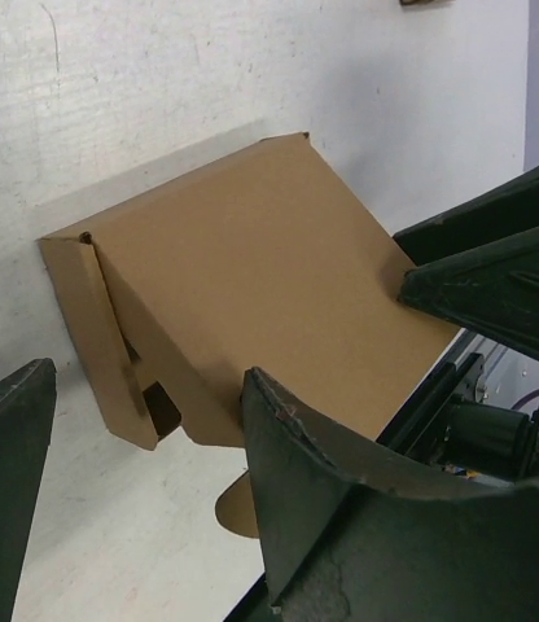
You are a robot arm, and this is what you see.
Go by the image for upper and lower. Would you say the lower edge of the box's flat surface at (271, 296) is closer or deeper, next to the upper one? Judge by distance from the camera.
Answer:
Closer.
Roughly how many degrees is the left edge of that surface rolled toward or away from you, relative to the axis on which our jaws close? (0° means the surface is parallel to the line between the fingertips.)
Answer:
Toward by 23 deg.
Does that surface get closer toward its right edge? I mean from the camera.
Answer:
Nope.
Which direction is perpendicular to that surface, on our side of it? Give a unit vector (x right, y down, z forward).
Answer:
x=0.53, y=-0.43, z=-0.73
